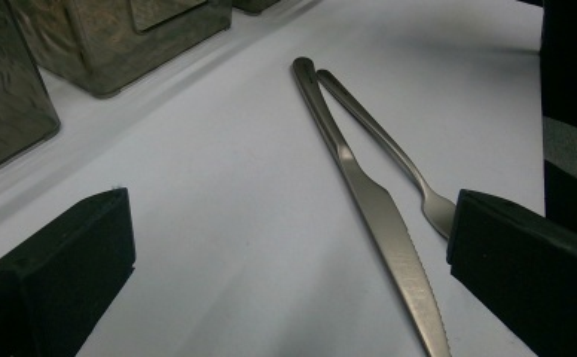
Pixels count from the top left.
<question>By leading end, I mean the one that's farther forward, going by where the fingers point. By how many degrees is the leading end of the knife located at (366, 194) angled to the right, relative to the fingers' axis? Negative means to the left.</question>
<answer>-18</answer>
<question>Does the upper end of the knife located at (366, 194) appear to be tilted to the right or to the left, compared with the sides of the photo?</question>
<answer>To the left</answer>
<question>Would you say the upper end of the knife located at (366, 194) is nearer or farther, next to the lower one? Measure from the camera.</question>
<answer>Farther</answer>
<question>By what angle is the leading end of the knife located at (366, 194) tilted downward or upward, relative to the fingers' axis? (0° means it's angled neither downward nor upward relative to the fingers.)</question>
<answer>36 deg upward</answer>
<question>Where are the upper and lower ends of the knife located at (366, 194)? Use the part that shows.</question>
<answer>(293, 61) and (452, 353)</answer>
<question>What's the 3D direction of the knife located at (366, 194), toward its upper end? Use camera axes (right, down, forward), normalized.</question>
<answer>[-0.30, -0.77, 0.56]</answer>
